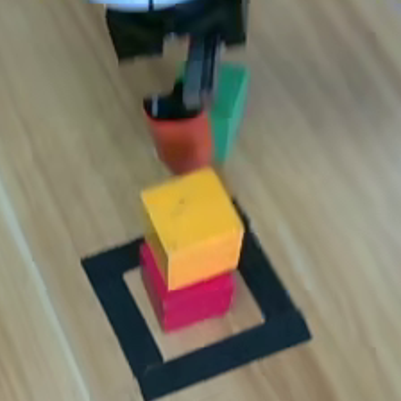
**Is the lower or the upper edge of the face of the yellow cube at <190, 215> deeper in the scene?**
the upper edge

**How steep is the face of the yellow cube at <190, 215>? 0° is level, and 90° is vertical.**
1 degree

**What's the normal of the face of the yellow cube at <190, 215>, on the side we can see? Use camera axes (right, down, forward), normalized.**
x=0.04, y=-0.56, z=-0.83

